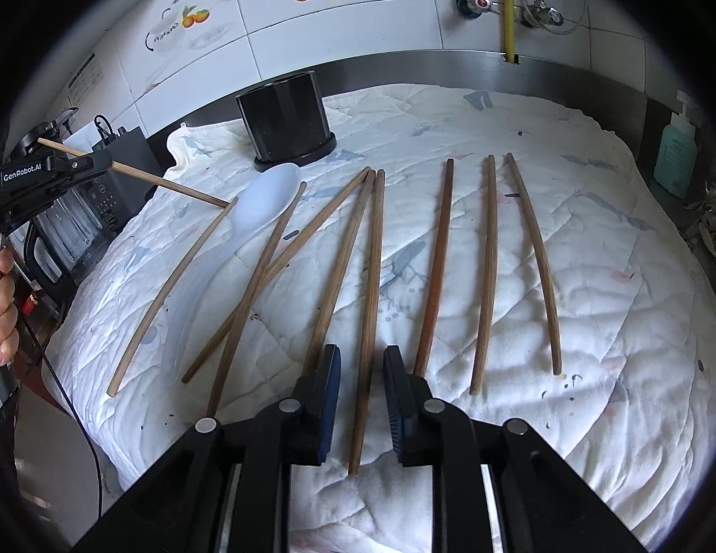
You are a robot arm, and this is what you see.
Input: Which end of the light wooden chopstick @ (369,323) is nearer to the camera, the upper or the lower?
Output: the lower end
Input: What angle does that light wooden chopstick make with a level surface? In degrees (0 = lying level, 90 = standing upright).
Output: 1°
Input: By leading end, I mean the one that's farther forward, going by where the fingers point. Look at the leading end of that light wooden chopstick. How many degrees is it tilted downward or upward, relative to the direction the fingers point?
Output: upward by 35°
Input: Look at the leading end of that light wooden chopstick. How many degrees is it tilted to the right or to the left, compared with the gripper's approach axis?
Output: to the right by 7°
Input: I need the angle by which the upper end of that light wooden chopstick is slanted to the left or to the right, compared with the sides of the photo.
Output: to the right by 5°
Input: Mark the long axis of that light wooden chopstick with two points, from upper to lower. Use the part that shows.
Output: (381,169) and (354,475)
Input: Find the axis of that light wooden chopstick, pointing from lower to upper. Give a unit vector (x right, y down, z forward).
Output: x=0.10, y=-0.75, z=0.65
